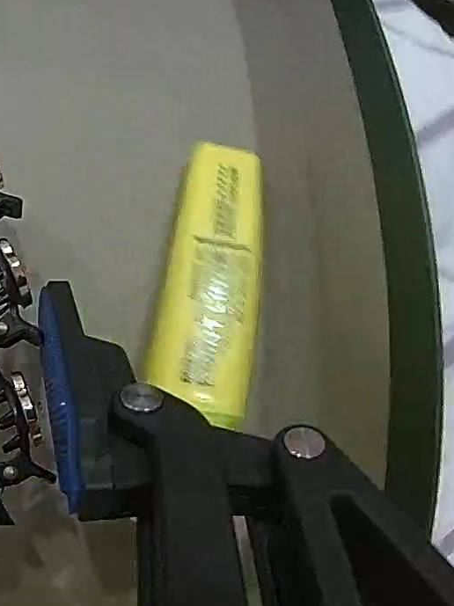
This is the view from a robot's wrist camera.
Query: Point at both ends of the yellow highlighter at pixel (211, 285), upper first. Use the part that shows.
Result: (219, 142) and (193, 426)
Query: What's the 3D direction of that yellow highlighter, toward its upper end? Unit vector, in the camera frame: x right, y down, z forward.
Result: [0.06, -0.94, 0.33]
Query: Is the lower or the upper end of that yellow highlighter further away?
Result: The upper end
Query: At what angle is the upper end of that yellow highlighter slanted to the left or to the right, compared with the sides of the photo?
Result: To the right by 5 deg
